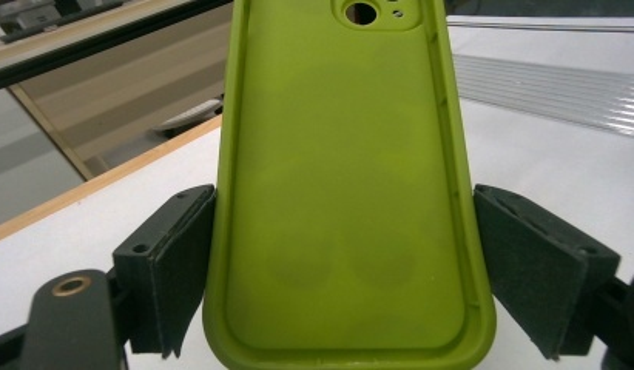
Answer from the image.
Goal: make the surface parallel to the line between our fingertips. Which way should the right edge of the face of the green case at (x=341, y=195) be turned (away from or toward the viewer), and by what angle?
0°
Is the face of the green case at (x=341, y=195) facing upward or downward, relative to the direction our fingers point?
Up
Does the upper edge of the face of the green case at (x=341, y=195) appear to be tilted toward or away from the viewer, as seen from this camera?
Away
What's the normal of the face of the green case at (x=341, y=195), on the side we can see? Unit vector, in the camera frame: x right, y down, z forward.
x=0.02, y=-0.28, z=-0.96
